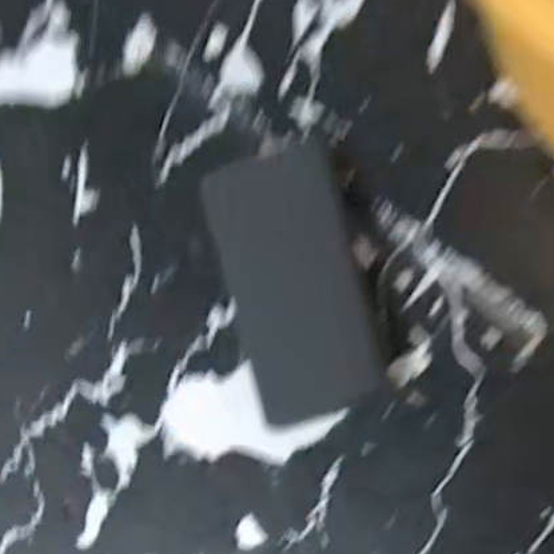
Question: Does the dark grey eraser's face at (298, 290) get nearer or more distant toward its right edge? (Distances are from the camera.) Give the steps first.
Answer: Normal (right, down, forward): x=-0.29, y=-0.25, z=-0.92
Result: Nearer

